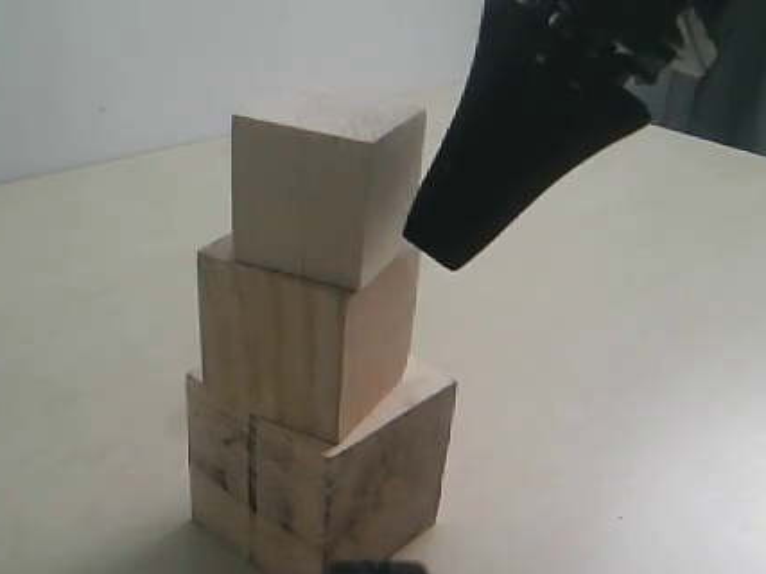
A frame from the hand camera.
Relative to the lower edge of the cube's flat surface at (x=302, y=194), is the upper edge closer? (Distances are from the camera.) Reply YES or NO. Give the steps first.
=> Normal (right, down, forward): (-0.42, 0.39, -0.82)
Result: YES
